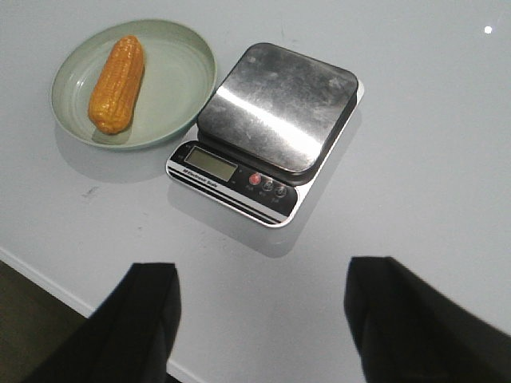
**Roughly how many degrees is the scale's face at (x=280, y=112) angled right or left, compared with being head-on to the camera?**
2 degrees left

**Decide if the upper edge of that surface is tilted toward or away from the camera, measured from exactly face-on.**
away

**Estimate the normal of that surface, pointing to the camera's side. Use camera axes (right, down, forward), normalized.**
x=-0.08, y=-0.45, z=-0.89

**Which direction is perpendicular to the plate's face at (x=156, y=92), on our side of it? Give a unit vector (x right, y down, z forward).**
x=-0.05, y=-0.45, z=-0.89

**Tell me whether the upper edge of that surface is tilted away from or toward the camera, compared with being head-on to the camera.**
away

